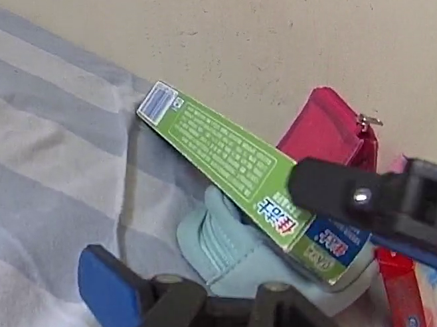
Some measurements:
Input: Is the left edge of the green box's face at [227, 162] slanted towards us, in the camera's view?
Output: No.
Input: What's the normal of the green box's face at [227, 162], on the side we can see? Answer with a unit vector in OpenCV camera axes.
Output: [-0.70, -0.44, -0.56]
